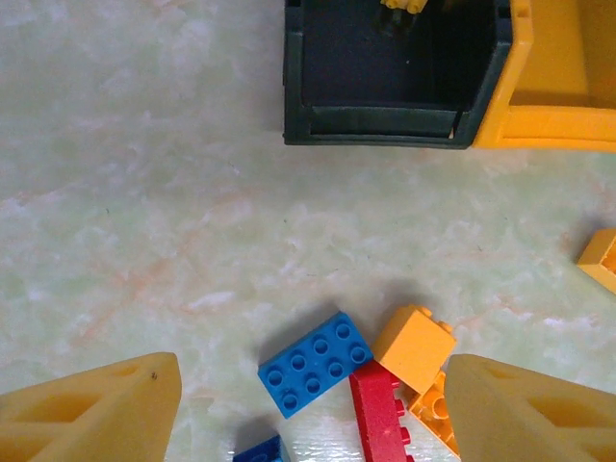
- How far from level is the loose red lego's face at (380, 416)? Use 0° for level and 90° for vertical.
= 4°
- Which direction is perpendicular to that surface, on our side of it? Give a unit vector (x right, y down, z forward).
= (0.03, -0.11, -0.99)
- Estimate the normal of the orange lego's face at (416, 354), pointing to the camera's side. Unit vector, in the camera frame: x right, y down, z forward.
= (0.06, -0.15, -0.99)
